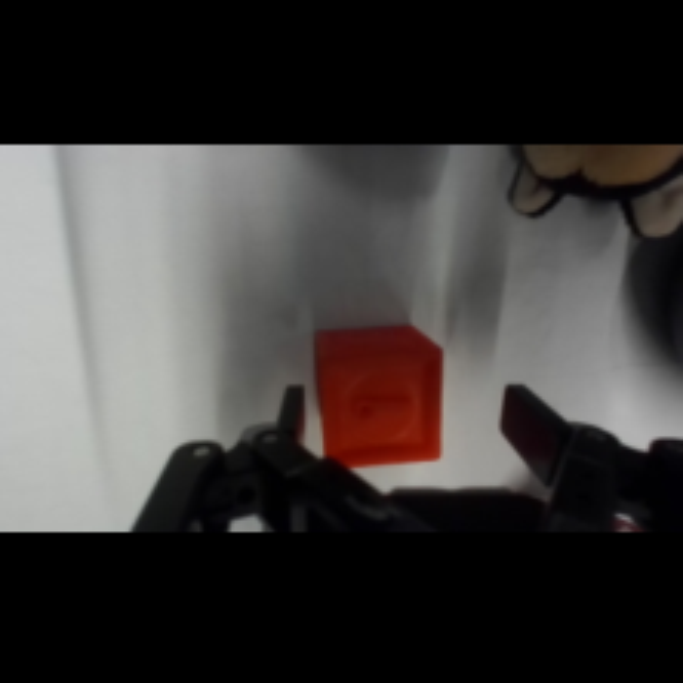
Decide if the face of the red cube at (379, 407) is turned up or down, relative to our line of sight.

down

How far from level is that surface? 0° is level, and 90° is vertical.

1 degree

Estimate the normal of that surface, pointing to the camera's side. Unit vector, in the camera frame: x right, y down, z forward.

[0.07, 0.25, -0.97]

